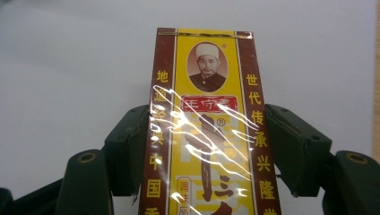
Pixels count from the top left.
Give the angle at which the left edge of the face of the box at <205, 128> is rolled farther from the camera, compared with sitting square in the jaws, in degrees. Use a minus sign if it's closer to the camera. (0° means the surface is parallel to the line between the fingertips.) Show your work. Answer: Normal (right, down, forward): [0.04, -0.40, -0.91]
Line between the fingertips: [1.00, 0.01, 0.01]
Result: -2
